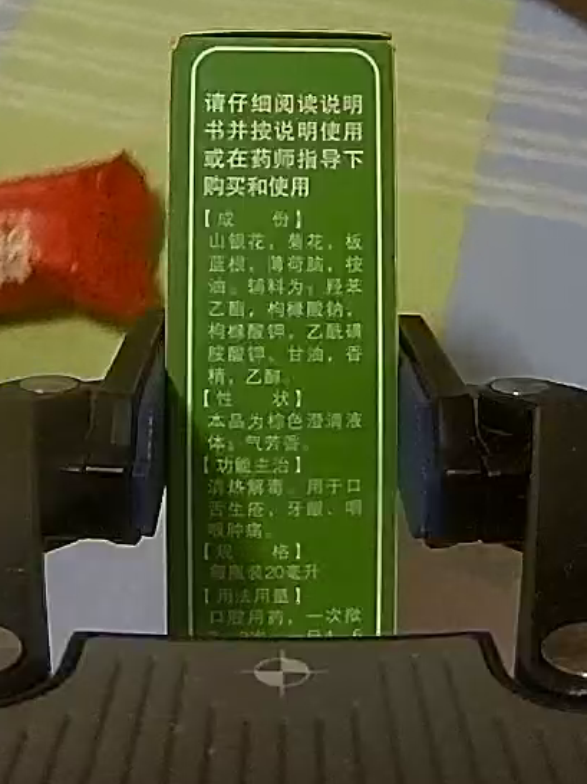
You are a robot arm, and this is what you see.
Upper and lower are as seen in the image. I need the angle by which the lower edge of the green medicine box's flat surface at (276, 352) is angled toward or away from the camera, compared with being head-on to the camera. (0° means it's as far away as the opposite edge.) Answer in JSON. {"direction": "away", "degrees": 1}
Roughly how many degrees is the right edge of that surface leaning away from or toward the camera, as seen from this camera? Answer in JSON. {"direction": "away", "degrees": 3}
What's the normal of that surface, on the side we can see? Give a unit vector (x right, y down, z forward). x=0.06, y=0.06, z=-1.00
